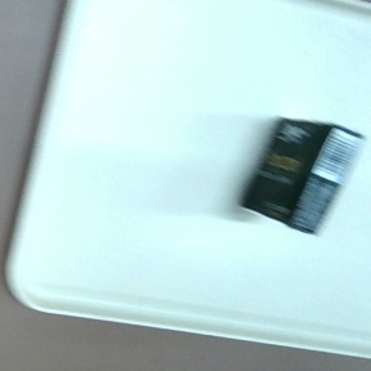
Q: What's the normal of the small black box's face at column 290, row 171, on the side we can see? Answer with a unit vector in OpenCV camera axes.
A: [-0.76, -0.28, -0.58]
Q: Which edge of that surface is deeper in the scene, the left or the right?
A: left
